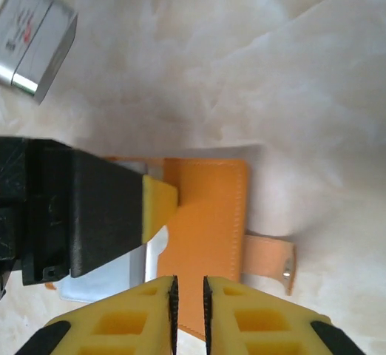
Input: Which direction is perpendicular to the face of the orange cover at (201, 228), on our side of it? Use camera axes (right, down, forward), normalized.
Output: (-0.50, -0.02, -0.86)
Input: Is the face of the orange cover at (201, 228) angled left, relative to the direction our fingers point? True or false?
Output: true
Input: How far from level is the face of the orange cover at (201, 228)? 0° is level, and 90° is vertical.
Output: 2°
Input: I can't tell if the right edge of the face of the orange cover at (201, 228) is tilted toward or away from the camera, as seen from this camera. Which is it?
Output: toward the camera
